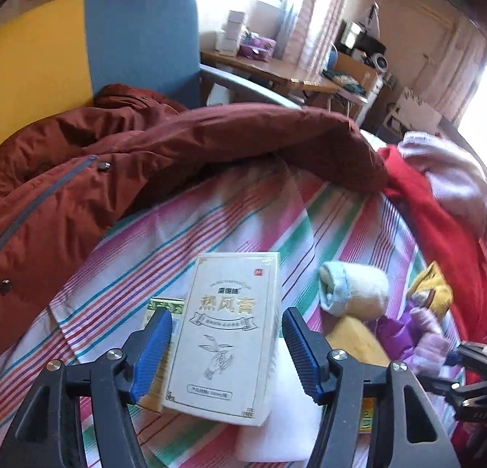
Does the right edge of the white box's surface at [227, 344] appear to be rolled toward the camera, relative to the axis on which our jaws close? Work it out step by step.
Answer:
Normal (right, down, forward): (-0.13, -0.64, -0.76)
Line between the fingertips: (1.00, 0.01, 0.09)
Result: yes
